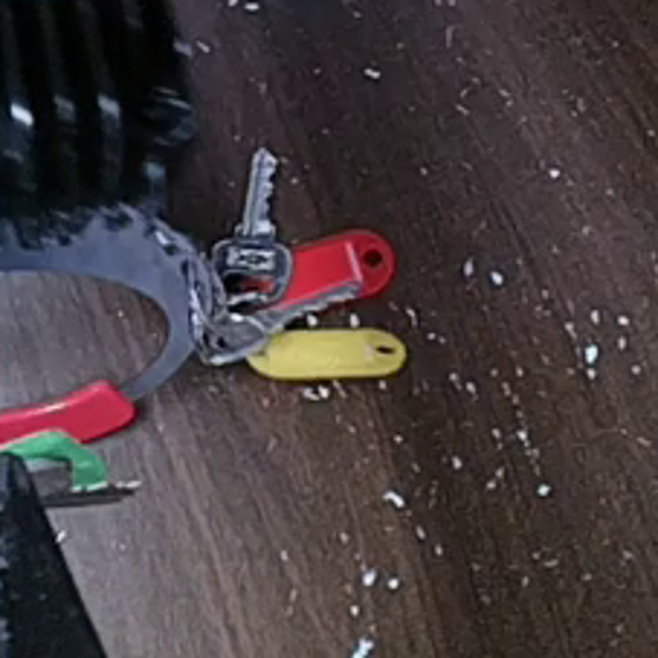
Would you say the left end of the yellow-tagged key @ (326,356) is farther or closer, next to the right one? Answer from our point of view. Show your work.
Ends: left (247,357); right (404,352)
Axis, right to left (right, down, forward): x=-0.98, y=0.01, z=-0.19
Result: closer
